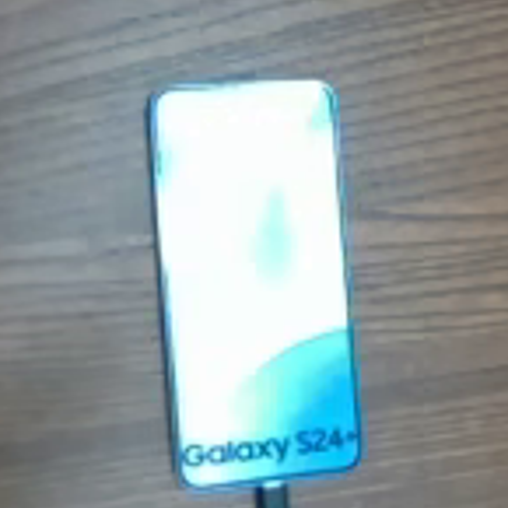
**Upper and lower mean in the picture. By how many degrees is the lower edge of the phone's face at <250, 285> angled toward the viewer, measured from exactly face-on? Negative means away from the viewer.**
0

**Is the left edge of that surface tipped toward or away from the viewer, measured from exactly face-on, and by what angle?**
11 degrees toward.

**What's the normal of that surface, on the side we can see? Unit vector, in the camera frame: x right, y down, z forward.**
x=0.19, y=-0.03, z=-0.98

